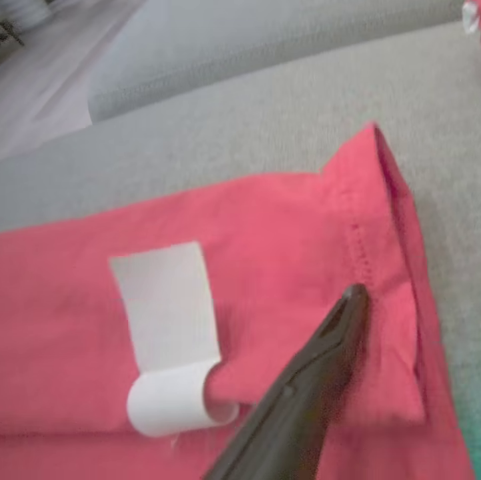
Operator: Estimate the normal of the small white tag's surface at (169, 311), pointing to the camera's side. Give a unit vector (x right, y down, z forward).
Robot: [-0.38, -0.02, -0.93]
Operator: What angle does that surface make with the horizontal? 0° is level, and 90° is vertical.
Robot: 36 degrees
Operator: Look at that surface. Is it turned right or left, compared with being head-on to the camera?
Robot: Left
